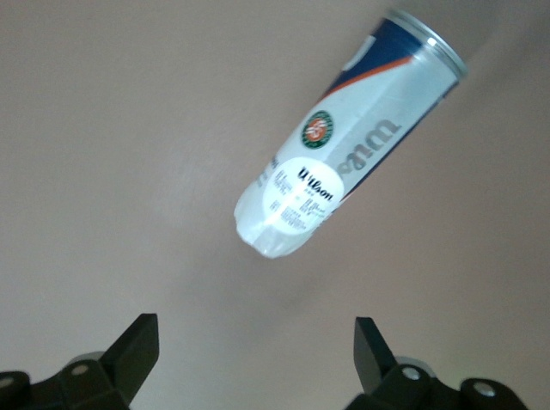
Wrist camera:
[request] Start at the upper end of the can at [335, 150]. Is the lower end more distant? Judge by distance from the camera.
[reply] yes
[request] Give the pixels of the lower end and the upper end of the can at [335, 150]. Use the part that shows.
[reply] [251, 247] and [436, 33]
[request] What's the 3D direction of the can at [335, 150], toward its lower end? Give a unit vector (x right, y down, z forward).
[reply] x=-0.59, y=0.70, z=0.40
